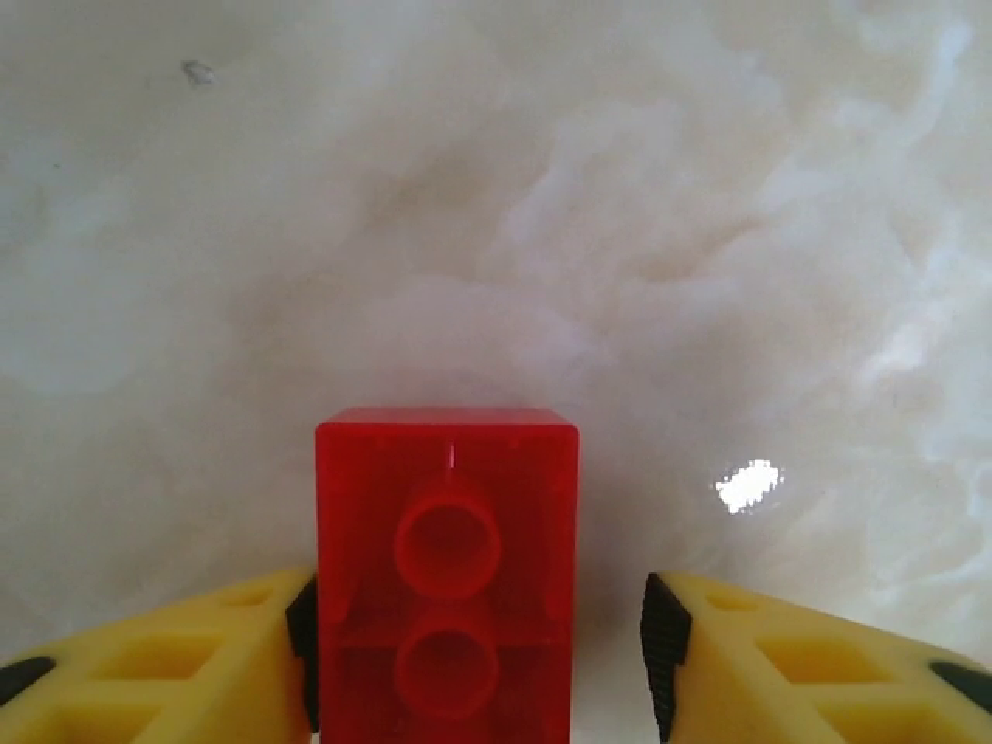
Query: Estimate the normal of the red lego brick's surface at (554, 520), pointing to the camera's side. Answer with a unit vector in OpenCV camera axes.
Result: x=-0.01, y=0.09, z=-1.00
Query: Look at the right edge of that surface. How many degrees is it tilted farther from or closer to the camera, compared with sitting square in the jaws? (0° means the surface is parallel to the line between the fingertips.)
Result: 1 deg closer.
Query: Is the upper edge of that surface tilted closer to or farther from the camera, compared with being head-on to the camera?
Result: Closer.
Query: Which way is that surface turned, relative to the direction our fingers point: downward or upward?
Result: Up.
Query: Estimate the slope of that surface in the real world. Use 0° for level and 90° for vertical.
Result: 5 deg.
